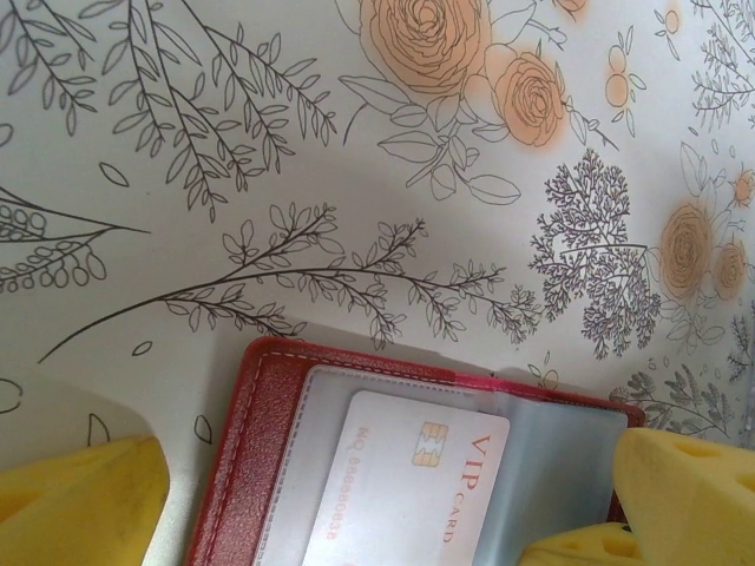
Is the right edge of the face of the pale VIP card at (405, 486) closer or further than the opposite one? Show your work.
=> Normal (right, down, forward): (0.48, 0.05, -0.88)
Result: further
